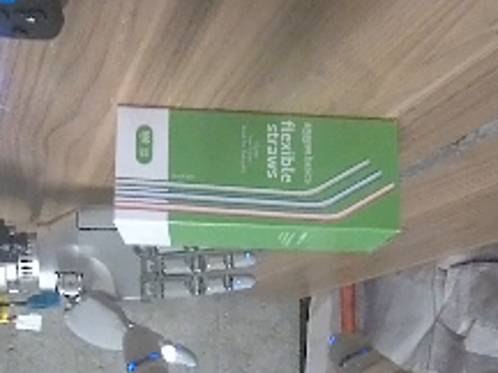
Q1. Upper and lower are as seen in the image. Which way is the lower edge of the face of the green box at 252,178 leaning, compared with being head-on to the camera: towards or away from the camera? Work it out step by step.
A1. Normal (right, down, forward): [0.09, -0.28, -0.96]
Result: towards

